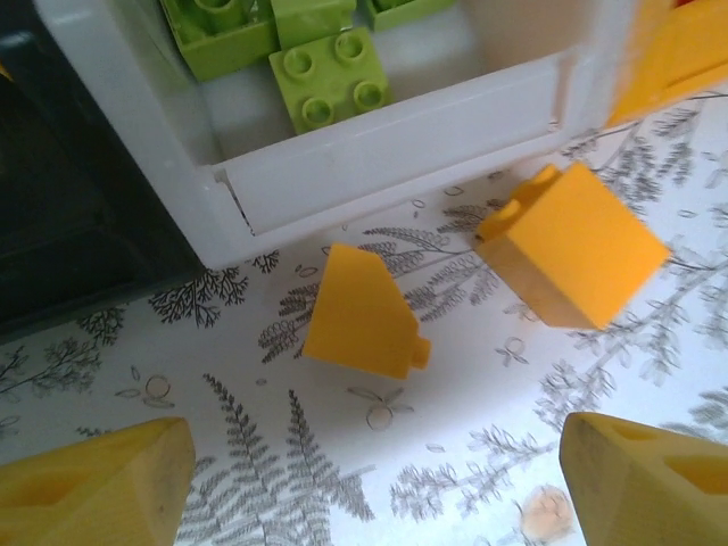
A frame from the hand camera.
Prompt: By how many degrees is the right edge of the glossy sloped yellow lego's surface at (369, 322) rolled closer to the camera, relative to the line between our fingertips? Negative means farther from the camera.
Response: -2

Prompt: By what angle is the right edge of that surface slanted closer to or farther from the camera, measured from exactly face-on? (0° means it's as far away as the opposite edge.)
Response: farther from the camera by 1 deg

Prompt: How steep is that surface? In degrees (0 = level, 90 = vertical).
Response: 3 deg

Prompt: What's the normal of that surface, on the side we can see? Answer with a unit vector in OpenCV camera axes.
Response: x=0.01, y=-0.08, z=-1.00

